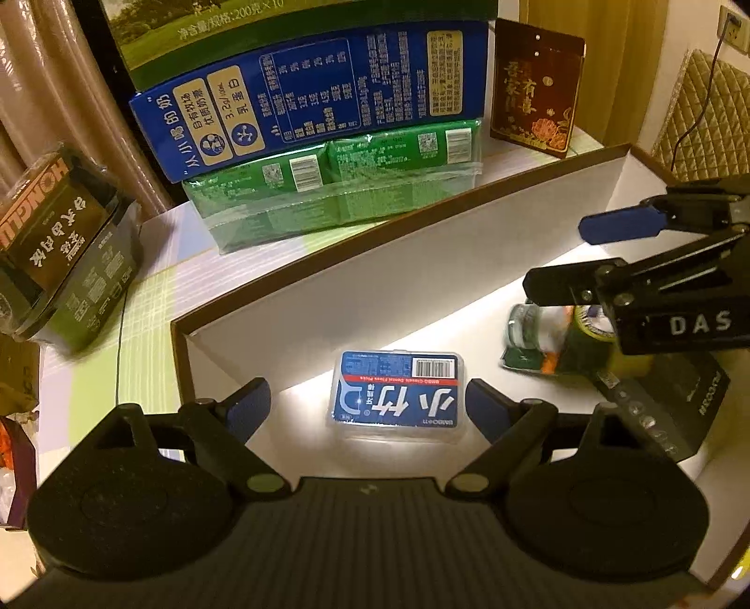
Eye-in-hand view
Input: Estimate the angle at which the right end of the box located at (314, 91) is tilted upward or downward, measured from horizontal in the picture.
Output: Upward by 12 degrees.
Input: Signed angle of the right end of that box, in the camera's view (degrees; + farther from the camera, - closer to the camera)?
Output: 6
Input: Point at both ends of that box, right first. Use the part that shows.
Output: (493, 72) and (143, 147)
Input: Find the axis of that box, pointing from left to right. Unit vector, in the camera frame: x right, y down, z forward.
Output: (0.96, -0.26, 0.11)
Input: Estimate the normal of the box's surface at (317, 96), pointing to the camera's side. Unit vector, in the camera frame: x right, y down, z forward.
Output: (0.27, 0.77, -0.58)
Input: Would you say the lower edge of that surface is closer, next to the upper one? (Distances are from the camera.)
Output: No.
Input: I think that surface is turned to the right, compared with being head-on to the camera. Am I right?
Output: Yes.
